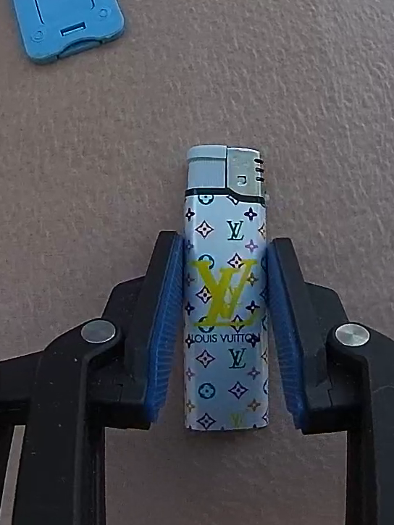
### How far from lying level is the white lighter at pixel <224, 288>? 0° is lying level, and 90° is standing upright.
1°.

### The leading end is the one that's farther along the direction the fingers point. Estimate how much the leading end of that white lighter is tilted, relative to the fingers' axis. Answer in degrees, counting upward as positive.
53

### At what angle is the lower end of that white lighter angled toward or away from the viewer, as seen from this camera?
Toward the viewer by 1°.

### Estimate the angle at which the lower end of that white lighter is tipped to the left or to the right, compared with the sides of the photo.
To the right by 2°.

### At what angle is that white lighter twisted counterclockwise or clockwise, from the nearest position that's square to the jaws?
Counterclockwise by 3°.

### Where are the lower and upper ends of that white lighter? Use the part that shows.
<230, 430> and <219, 144>

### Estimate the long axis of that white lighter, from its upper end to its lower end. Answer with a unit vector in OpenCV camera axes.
(0.02, 1.00, -0.08)

